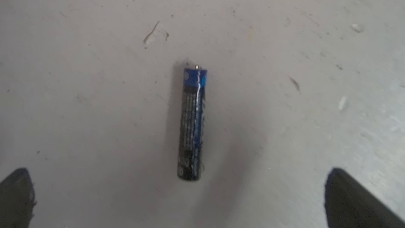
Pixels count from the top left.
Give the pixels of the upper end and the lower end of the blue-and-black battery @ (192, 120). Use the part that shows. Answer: (195, 65) and (188, 180)
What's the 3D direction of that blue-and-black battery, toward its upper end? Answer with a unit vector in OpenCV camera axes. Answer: [0.09, -0.98, -0.17]
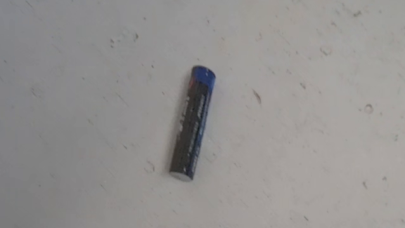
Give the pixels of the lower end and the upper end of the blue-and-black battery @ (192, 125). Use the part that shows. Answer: (180, 179) and (205, 67)
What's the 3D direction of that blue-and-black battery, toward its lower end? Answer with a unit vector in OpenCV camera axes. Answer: [-0.25, 0.90, -0.36]
